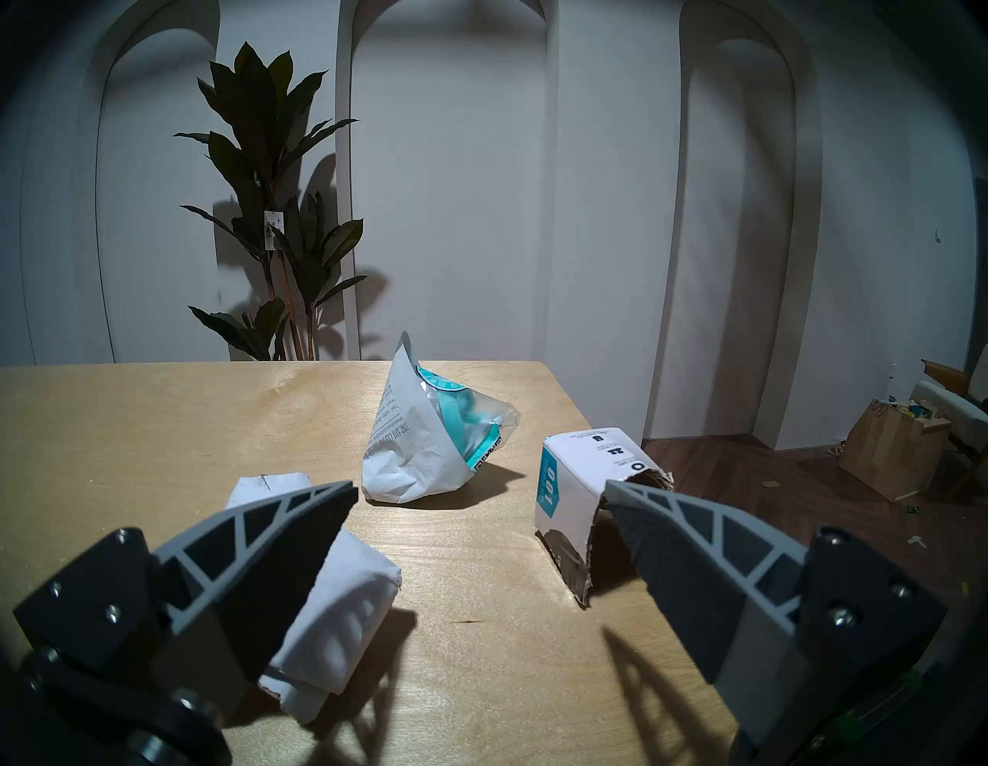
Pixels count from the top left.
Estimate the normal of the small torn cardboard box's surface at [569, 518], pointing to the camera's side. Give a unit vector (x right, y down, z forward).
(-0.93, 0.07, -0.35)
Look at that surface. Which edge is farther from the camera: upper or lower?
the lower edge
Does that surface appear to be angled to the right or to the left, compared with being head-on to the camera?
to the left
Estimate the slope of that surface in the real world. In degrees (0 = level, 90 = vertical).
89 degrees
